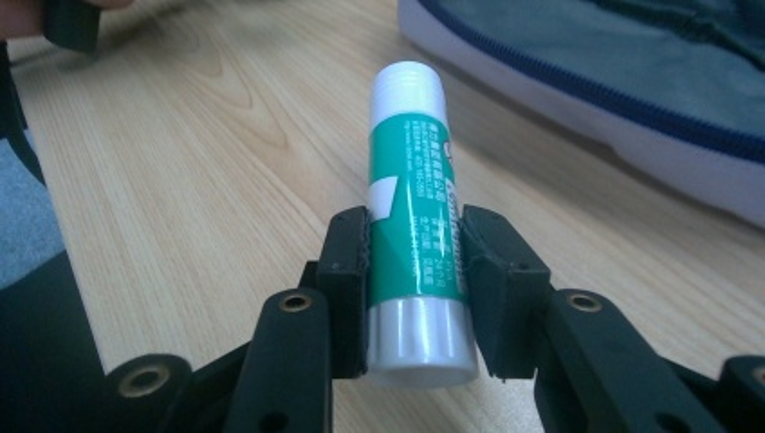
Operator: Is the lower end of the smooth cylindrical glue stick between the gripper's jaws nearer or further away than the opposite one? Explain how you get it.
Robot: Ends: lower (425, 386); upper (403, 62)
Axis, upper to lower (right, down, forward): (0.02, 0.86, -0.52)
Result: nearer
